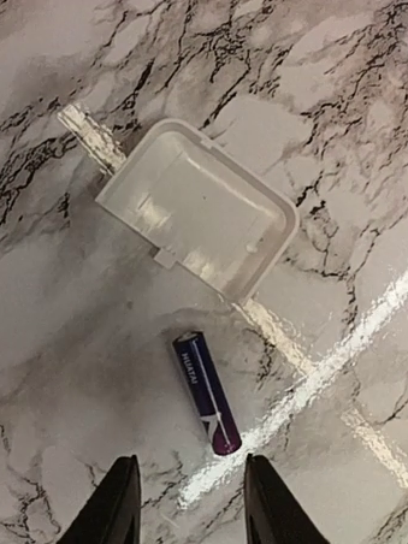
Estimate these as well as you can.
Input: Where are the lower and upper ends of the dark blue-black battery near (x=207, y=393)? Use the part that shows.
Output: (x=229, y=454) and (x=186, y=333)
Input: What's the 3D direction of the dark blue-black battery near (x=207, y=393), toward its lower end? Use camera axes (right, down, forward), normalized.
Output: x=0.32, y=0.95, z=0.04
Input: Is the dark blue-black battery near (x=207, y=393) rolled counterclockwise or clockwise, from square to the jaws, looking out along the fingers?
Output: Counterclockwise.
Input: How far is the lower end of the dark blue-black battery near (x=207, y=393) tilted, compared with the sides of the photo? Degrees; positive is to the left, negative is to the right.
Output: -20
